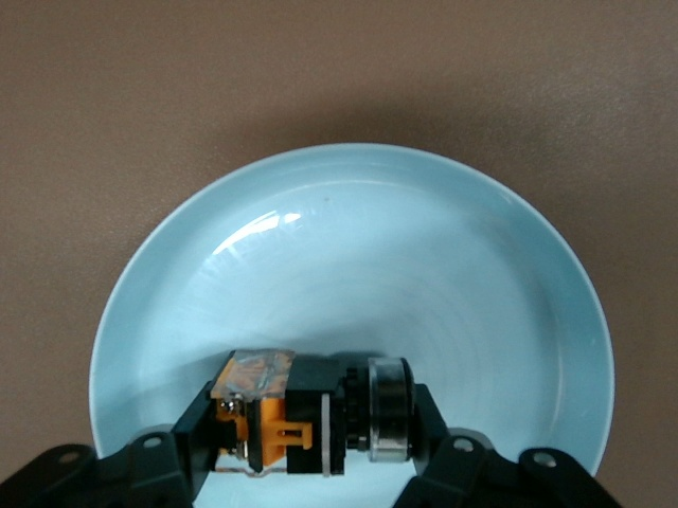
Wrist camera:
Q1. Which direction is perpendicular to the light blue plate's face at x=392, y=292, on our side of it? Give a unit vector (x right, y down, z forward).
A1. (0.00, 0.19, -0.98)

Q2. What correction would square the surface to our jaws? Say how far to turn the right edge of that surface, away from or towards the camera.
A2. 0 degrees

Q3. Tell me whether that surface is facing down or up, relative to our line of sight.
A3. down

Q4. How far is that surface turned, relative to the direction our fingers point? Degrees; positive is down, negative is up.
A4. 7

